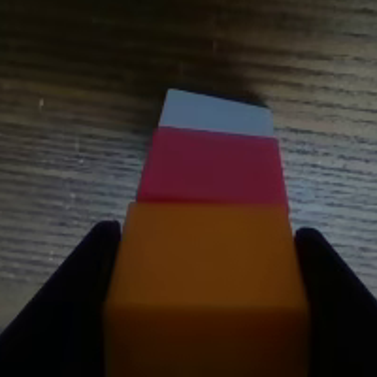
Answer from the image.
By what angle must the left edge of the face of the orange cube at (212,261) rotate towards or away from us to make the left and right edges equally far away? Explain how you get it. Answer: Normal (right, down, forward): (0.02, -0.81, -0.58)
Result: turn it away from us by 3 degrees
